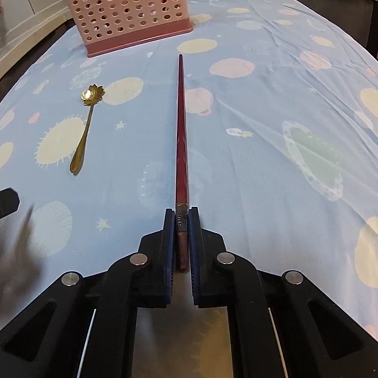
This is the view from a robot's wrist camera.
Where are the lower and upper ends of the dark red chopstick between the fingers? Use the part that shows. (182,272) and (181,54)
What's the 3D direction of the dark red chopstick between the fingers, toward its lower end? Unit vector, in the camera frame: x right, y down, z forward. [0.02, 0.86, -0.52]
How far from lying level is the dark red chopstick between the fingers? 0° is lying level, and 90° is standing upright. 1°
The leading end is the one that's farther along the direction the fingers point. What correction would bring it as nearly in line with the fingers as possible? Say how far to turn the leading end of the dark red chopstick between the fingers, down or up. Turn it 37° down
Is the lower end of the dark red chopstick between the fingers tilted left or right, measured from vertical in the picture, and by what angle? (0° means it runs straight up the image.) 0°
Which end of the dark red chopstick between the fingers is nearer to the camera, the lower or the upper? The lower end
